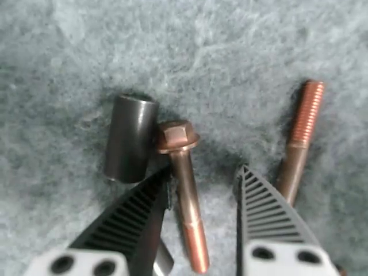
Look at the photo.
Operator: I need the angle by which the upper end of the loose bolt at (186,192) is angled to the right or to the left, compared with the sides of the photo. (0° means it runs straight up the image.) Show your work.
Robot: Ends: upper (172,120); lower (201,273)
Result: to the left by 11 degrees
